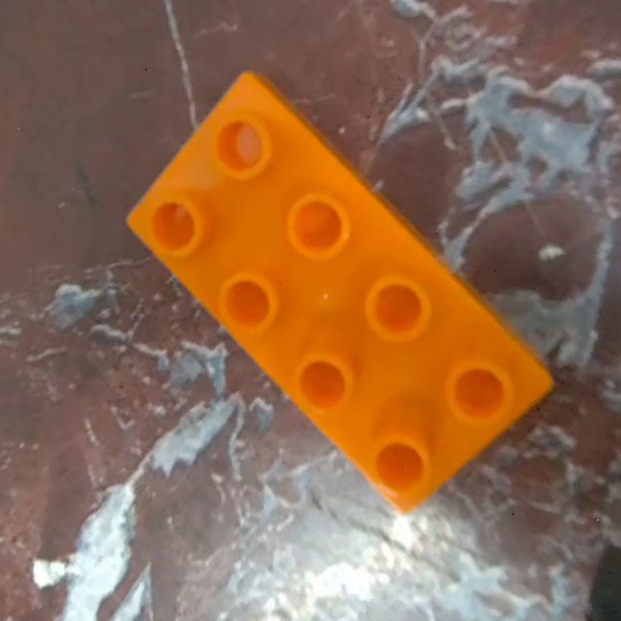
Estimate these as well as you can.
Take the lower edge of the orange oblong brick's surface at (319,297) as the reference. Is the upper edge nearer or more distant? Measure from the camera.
Nearer.
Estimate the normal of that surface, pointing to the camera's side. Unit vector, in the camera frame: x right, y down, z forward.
(-0.18, 0.27, -0.95)
